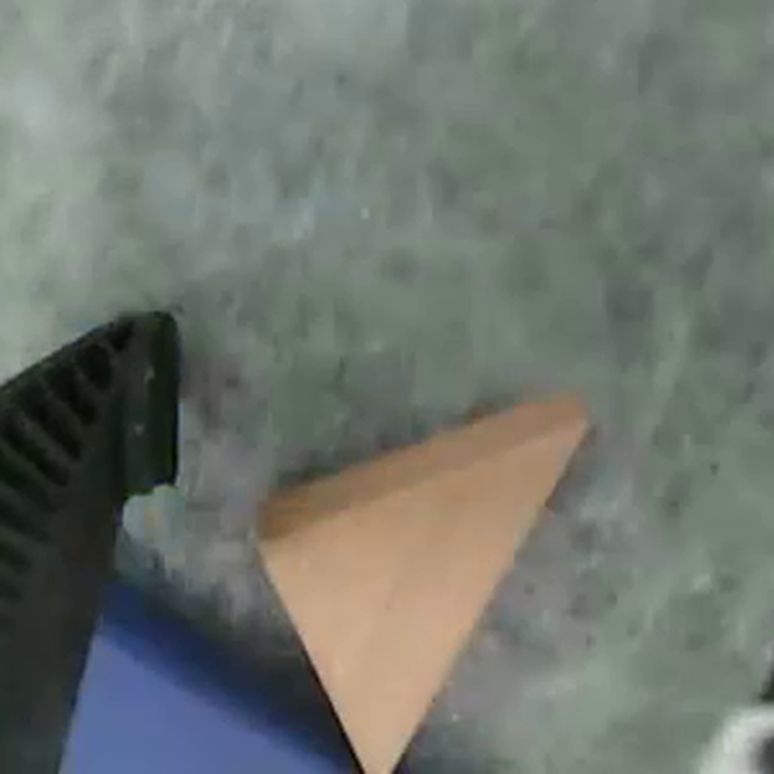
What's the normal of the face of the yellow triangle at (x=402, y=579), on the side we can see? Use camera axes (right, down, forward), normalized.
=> x=0.14, y=0.50, z=-0.86
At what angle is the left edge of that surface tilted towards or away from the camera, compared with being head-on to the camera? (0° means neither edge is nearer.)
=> 11° towards
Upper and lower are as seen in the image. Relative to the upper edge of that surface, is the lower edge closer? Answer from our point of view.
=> no
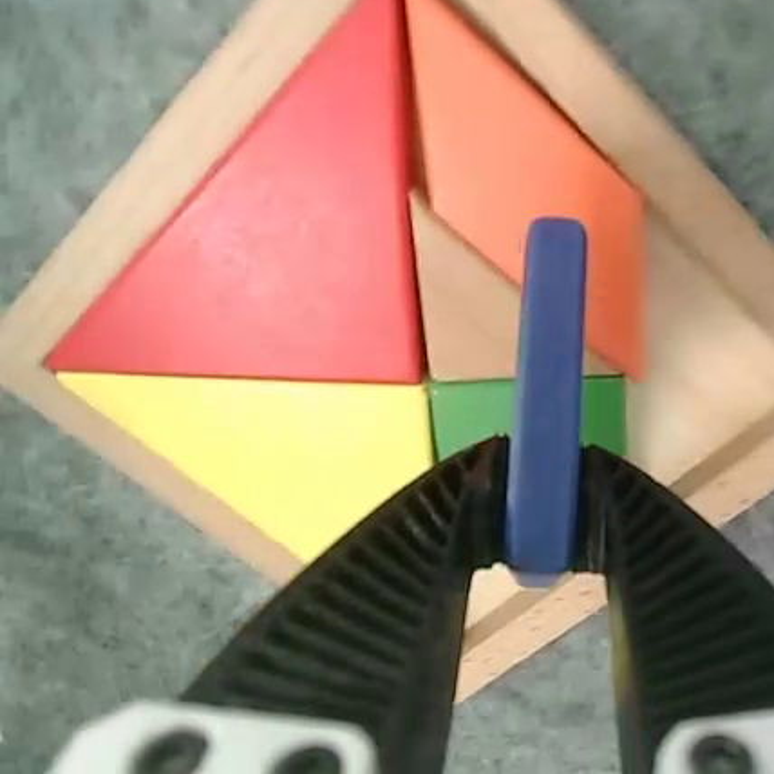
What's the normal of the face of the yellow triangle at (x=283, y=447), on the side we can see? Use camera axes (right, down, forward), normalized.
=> x=-0.22, y=0.53, z=-0.82
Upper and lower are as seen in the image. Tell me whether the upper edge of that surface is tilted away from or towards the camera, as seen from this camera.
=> towards
